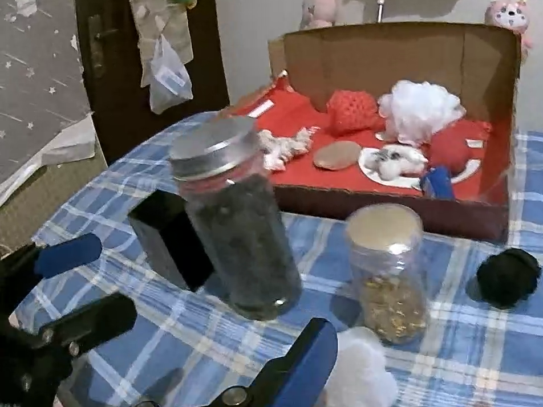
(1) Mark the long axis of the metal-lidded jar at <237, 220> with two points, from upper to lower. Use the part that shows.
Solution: <208, 121> and <277, 316>
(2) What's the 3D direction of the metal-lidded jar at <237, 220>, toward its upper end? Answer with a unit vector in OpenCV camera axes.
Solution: x=-0.24, y=-0.82, z=-0.51
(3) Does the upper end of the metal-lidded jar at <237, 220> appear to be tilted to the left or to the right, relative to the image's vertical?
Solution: Left
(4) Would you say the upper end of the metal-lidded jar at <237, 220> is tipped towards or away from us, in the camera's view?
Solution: Towards
